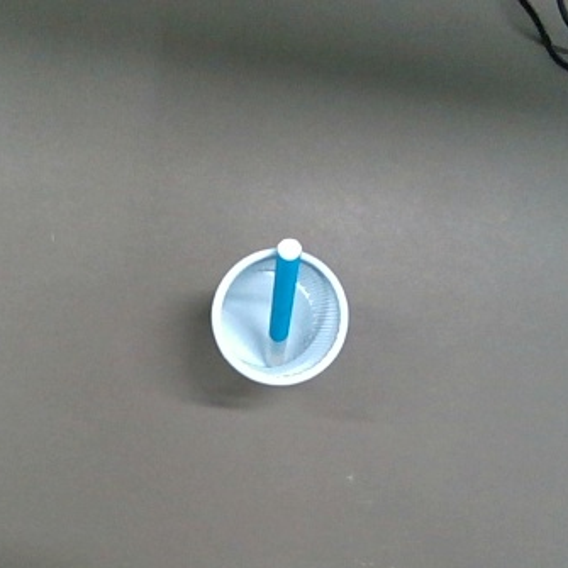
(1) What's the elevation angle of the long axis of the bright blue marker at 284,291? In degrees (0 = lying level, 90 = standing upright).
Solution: 59 degrees
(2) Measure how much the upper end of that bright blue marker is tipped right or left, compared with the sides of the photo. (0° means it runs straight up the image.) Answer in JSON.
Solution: {"direction": "right", "degrees": 7}
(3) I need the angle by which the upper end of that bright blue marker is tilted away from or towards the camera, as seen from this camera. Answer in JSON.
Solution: {"direction": "towards", "degrees": 54}
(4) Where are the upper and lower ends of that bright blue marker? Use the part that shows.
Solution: 290,239 and 278,342
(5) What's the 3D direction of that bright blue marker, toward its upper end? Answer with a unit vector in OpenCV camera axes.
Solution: (0.07, -0.60, -0.80)
